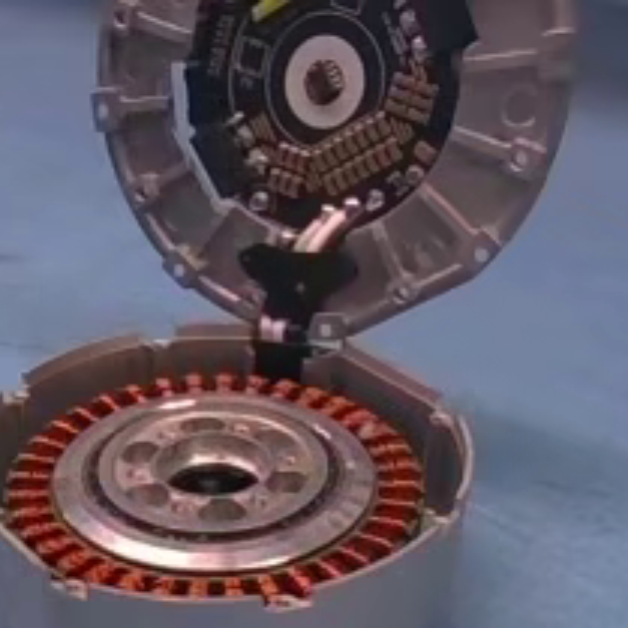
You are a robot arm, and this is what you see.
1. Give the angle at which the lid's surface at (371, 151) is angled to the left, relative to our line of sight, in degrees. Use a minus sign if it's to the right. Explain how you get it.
Normal (right, down, forward): [-0.28, 0.13, -0.95]
Result: 14
